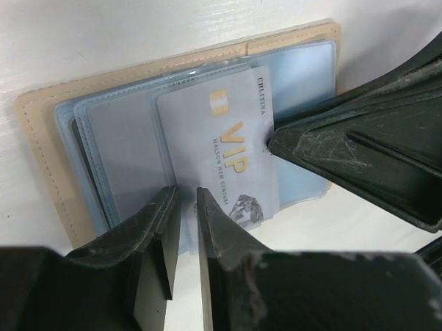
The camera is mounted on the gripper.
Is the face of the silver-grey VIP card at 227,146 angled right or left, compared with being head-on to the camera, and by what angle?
28° right.
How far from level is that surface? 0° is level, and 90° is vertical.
5°.
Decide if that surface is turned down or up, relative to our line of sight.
Down.
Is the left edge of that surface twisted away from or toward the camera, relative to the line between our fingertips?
Toward.
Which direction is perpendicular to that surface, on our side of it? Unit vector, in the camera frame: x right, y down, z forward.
[0.43, 0.36, -0.83]
